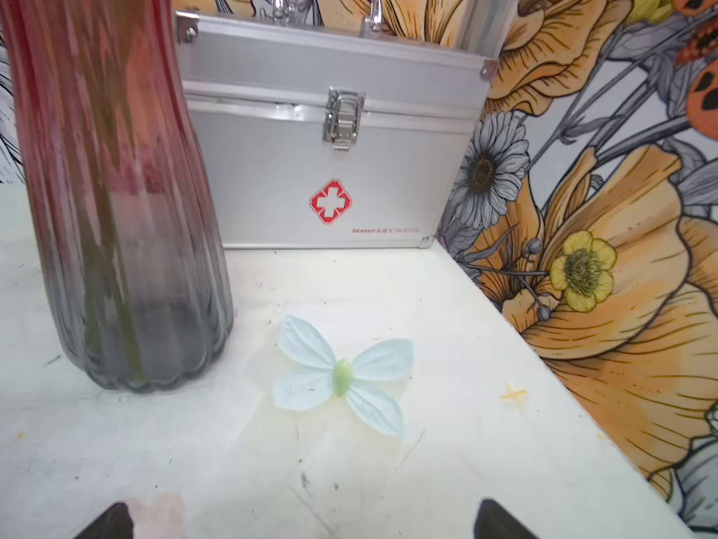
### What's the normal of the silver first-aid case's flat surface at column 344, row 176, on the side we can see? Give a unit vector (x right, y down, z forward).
[0.36, 0.54, -0.76]

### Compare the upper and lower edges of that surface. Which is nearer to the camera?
the upper edge

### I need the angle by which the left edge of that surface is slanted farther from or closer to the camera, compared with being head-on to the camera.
21° closer to the camera

